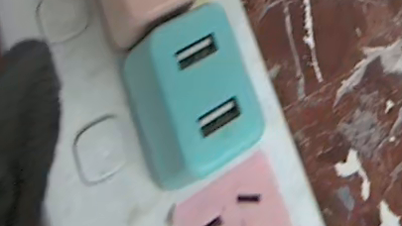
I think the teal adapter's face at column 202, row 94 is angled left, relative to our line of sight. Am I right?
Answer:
no
